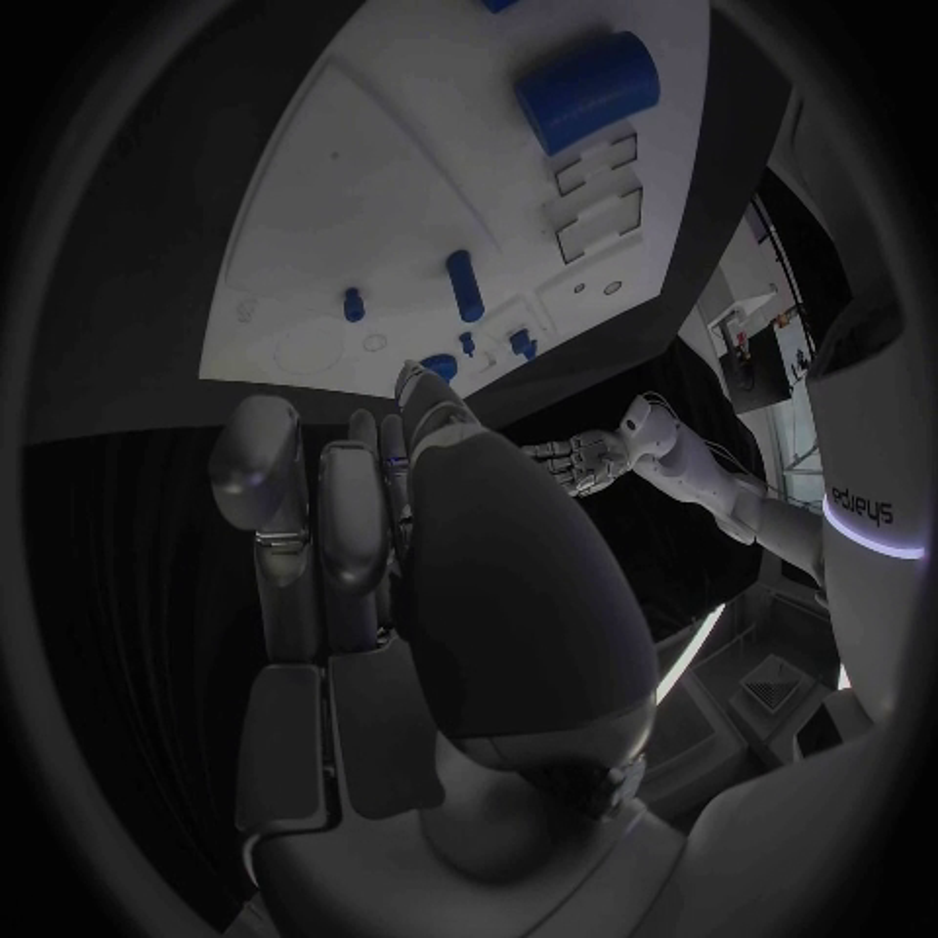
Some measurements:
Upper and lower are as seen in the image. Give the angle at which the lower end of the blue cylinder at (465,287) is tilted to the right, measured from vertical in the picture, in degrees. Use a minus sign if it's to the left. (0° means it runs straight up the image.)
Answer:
16
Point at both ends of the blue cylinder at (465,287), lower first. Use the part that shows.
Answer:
(475,321) and (455,252)
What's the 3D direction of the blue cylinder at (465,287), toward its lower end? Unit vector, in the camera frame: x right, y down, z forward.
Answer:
x=0.29, y=0.96, z=0.01
